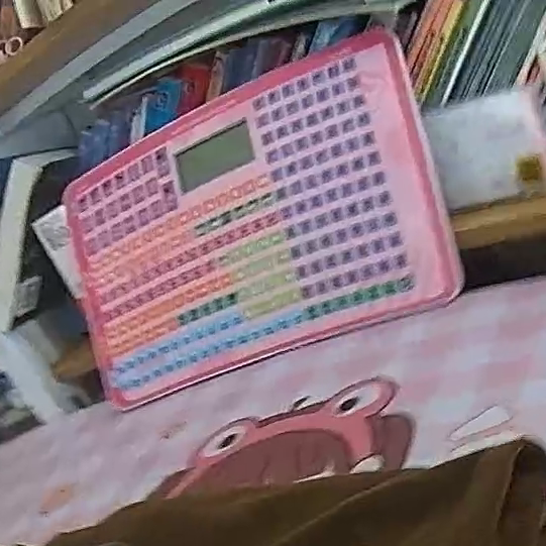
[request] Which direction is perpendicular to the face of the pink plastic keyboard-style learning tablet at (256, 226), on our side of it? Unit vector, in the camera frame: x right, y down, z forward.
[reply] [-0.50, -0.02, -0.86]
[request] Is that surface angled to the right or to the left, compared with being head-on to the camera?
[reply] left
